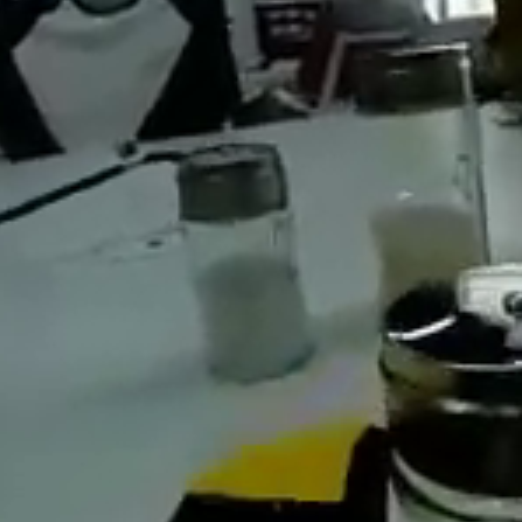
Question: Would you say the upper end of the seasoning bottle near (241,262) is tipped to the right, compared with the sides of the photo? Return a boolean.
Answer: false

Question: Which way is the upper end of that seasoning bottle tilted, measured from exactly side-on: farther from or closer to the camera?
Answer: closer to the camera

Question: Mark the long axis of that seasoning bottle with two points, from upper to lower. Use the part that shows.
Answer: (224,144) and (263,379)

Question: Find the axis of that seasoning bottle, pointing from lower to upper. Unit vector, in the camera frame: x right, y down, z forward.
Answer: [-0.14, -0.95, -0.27]

